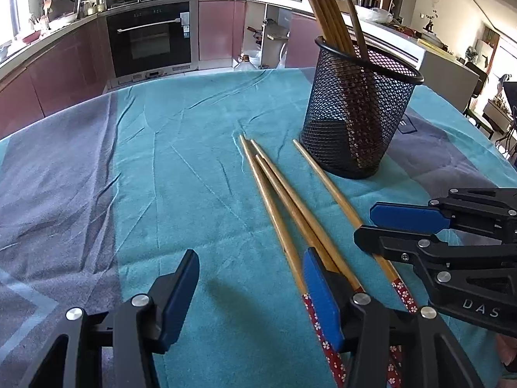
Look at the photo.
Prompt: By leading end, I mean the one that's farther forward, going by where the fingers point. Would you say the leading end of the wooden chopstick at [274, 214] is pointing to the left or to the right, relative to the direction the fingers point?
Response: left

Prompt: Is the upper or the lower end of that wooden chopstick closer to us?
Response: lower

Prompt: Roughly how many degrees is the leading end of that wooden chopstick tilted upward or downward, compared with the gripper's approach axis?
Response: 33° up

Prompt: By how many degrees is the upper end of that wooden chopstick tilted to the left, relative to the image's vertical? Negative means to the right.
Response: 23

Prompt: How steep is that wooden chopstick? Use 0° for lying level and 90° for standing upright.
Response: 2°

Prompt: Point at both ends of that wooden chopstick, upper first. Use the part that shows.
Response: [240, 135] and [307, 293]

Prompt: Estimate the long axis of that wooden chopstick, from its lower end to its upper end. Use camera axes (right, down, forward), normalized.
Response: [-0.29, -0.73, 0.62]

